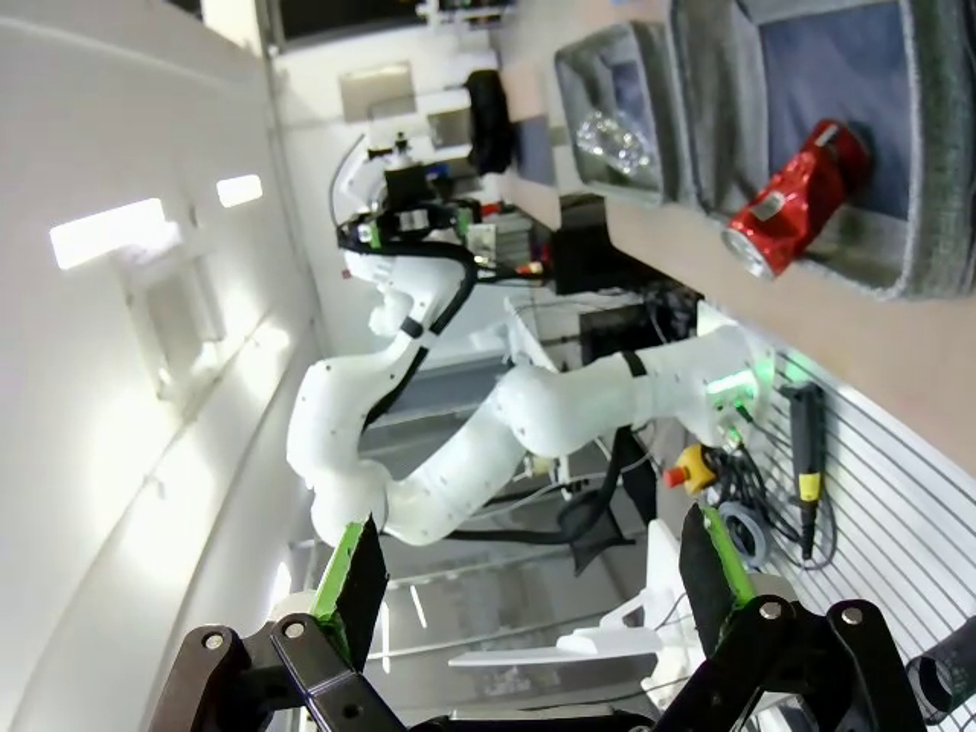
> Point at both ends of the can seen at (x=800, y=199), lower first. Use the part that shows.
(x=742, y=263) and (x=856, y=134)
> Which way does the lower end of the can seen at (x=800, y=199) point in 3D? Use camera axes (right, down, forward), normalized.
x=-0.68, y=0.71, z=0.22
